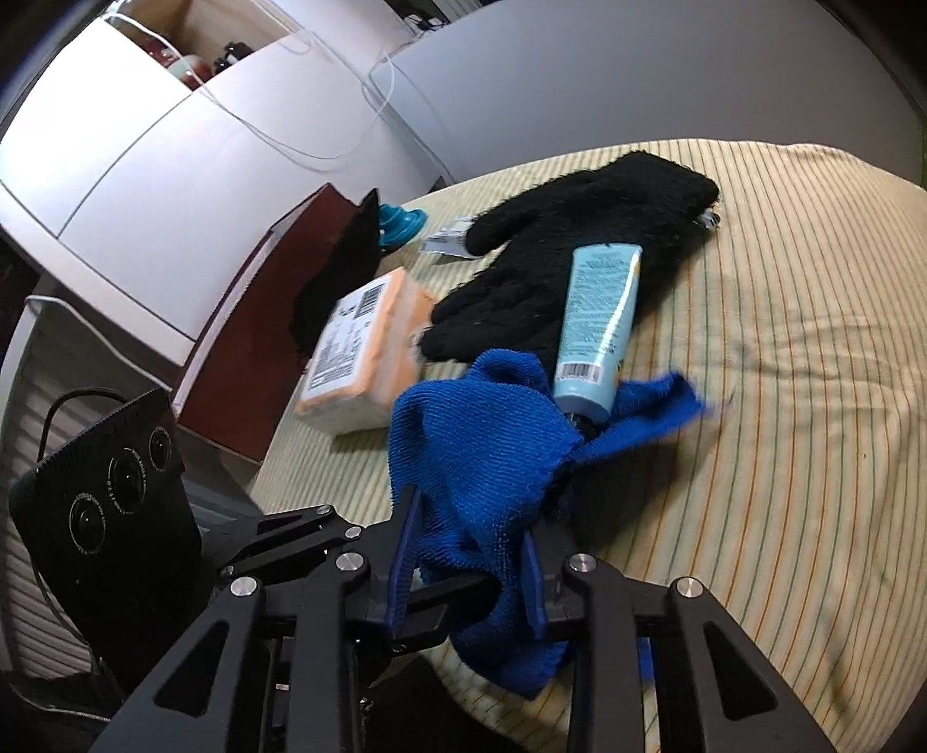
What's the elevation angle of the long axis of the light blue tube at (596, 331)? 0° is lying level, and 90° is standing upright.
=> 0 deg
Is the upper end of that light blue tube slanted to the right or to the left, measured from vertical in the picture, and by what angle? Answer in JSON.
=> {"direction": "right", "degrees": 8}
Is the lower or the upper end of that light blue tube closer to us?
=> lower
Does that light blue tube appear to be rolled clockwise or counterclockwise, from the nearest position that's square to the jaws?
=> CW
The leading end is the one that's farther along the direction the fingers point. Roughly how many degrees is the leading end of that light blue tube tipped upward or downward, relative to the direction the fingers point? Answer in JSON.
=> {"direction": "up", "degrees": 54}
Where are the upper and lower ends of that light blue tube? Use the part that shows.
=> (606, 239) and (580, 422)
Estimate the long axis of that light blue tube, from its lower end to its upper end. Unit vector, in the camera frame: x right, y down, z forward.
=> x=0.30, y=-0.87, z=0.40
